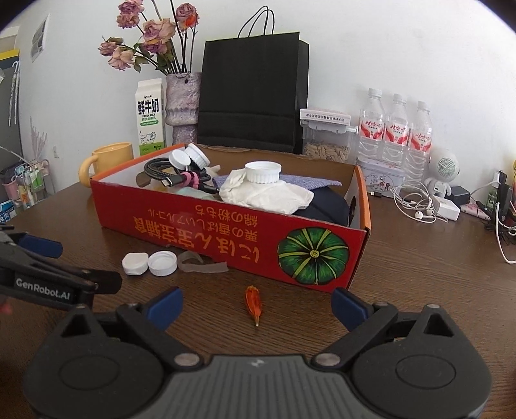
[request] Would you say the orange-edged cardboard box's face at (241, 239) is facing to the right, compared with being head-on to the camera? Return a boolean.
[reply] false
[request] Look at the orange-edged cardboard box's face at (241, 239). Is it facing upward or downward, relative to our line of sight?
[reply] down
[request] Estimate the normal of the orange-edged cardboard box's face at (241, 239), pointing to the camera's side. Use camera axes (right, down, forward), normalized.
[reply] [-0.34, 0.43, -0.84]
